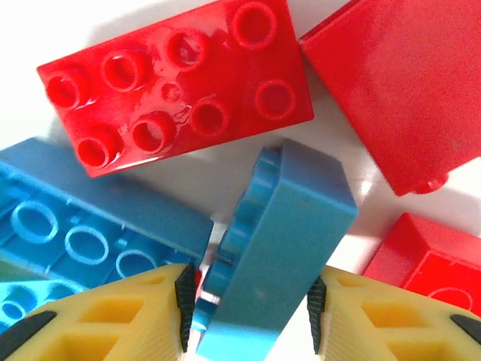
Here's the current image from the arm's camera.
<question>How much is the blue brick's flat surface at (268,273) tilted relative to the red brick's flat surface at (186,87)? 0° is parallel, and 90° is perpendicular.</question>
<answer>3°</answer>
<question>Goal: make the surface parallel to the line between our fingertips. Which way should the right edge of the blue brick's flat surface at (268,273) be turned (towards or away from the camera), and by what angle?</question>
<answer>turn it 5° away from the camera</answer>
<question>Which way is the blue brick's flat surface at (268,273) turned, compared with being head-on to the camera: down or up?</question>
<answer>down</answer>
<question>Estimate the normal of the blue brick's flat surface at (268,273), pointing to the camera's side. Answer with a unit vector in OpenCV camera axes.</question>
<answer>x=-0.11, y=0.42, z=-0.90</answer>
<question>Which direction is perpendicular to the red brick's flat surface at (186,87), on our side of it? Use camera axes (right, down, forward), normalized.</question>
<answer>x=-0.15, y=0.38, z=-0.91</answer>
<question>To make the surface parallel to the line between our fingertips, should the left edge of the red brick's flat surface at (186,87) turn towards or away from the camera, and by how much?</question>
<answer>turn it 7° towards the camera</answer>
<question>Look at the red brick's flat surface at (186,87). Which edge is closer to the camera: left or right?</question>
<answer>the right edge</answer>
